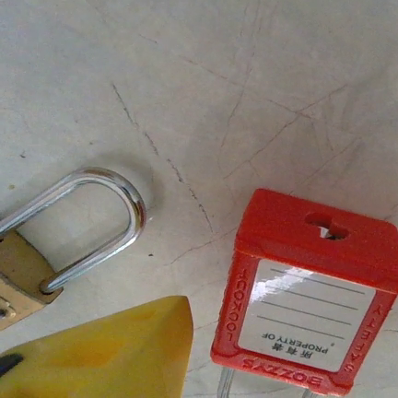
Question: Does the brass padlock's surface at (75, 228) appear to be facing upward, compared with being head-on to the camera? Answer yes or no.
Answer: no

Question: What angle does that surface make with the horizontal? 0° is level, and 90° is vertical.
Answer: 1 degree

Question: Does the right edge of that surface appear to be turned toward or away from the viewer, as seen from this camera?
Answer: toward

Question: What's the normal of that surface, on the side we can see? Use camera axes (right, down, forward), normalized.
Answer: (-0.32, 0.48, -0.82)

